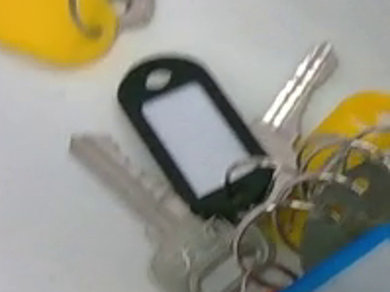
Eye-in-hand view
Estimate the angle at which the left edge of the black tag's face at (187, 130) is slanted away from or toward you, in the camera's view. 11° away
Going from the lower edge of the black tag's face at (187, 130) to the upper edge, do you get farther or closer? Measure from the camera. farther
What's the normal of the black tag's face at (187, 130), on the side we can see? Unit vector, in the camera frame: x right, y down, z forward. (-0.15, -0.56, -0.81)
